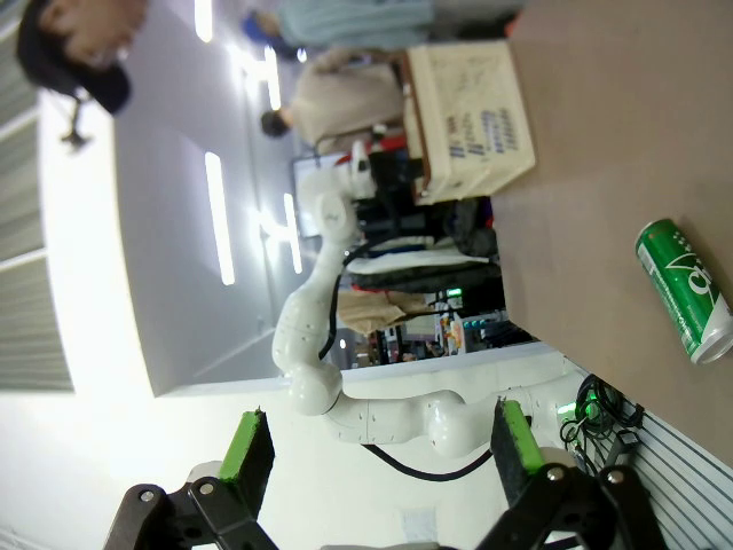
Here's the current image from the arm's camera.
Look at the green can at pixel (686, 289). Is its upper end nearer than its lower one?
No
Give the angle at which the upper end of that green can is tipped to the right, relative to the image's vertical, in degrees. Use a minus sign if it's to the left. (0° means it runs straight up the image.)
-29
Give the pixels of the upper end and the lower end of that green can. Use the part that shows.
(647, 225) and (720, 356)
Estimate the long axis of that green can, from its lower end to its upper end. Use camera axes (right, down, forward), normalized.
[-0.03, -0.74, 0.67]
